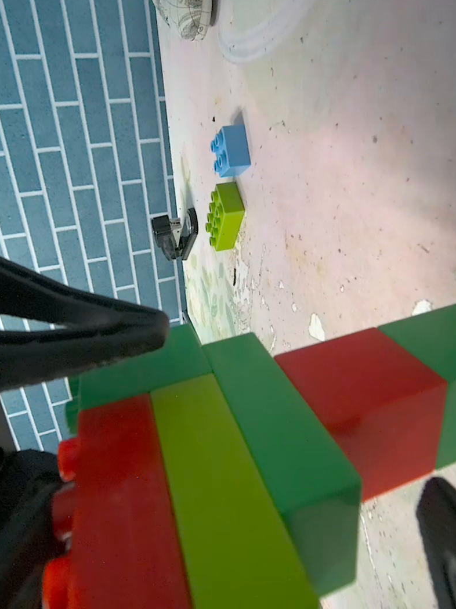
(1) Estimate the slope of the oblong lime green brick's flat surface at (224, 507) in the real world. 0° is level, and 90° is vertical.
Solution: 89°
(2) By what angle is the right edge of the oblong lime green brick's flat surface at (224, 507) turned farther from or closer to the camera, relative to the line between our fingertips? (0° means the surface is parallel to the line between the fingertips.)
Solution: Closer by 4°
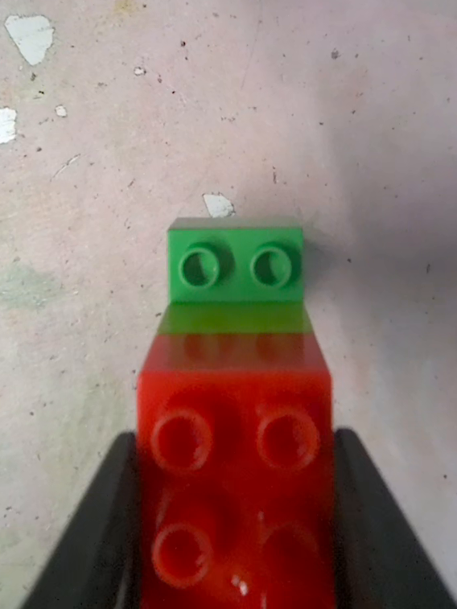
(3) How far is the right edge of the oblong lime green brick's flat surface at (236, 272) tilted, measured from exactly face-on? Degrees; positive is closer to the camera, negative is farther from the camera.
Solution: -2
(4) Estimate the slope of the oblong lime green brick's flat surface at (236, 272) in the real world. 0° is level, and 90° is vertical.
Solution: 2°
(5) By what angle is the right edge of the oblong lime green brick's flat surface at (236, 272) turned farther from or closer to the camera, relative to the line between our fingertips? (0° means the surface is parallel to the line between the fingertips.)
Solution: Farther by 1°
